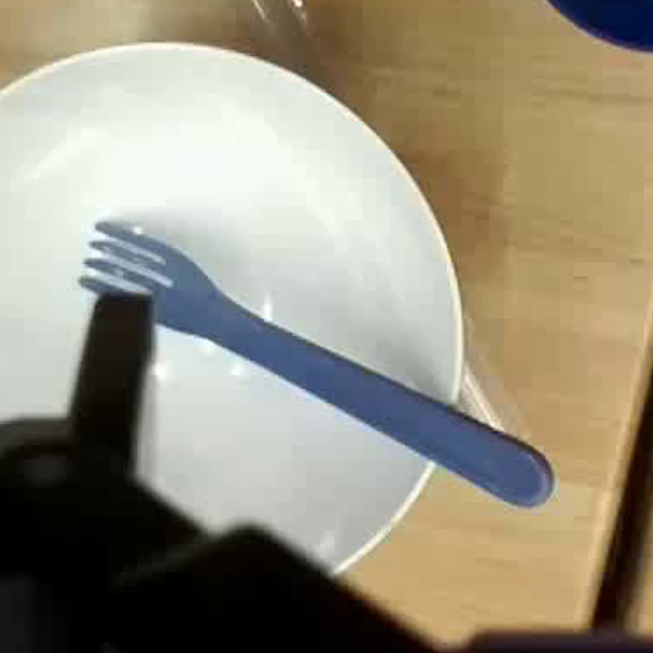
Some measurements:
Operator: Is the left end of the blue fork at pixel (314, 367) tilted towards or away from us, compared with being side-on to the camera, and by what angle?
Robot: 28° away
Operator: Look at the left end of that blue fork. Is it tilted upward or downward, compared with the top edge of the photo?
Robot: up
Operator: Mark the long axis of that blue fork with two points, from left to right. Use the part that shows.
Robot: (87, 241) and (548, 496)
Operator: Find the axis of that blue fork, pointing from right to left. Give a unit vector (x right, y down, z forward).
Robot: (-0.79, -0.41, 0.46)
